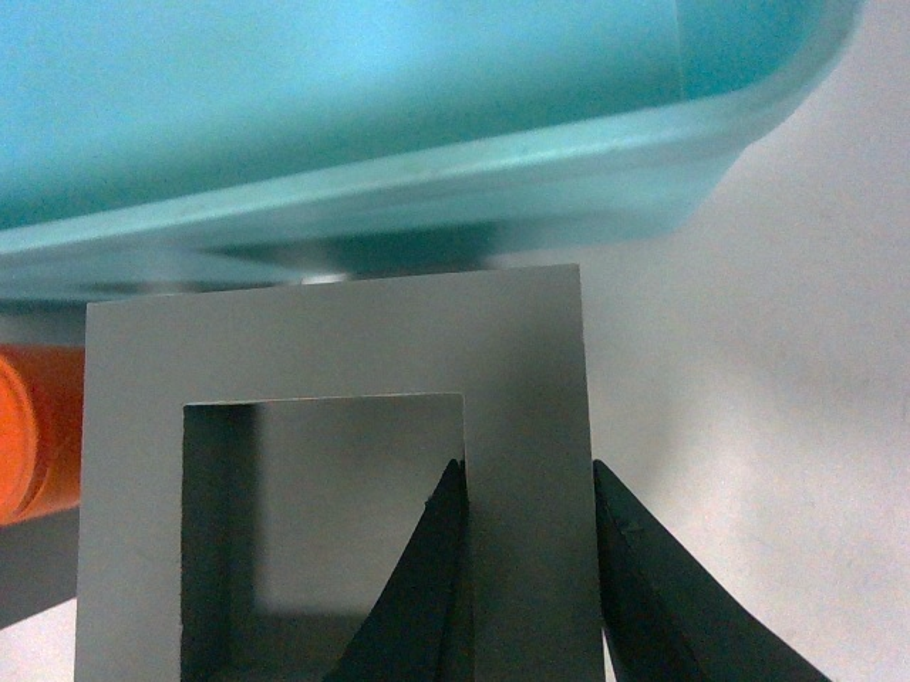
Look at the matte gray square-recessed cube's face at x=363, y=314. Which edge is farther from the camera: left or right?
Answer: left
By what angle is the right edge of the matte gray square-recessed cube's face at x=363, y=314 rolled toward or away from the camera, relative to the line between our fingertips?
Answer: toward by 7°
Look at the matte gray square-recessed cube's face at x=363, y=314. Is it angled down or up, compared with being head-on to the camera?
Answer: up
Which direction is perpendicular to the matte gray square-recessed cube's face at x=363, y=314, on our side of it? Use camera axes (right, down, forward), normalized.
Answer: x=-0.12, y=-0.13, z=-0.98
